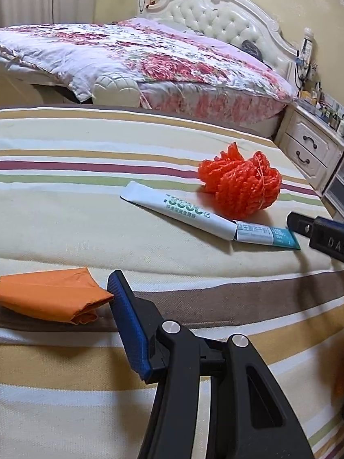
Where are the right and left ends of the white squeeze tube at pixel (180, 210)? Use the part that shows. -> (236, 234) and (122, 188)
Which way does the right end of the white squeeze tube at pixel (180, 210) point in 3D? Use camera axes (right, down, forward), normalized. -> (0.91, 0.38, -0.14)
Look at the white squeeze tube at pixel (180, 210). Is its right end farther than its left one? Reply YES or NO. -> NO
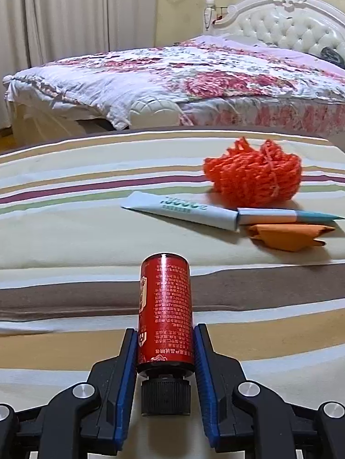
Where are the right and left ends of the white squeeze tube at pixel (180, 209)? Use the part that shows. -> (238, 222) and (122, 197)
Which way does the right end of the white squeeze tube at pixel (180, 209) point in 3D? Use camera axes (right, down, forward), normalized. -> (0.84, 0.22, -0.49)
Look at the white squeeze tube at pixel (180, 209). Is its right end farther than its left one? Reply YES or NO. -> NO
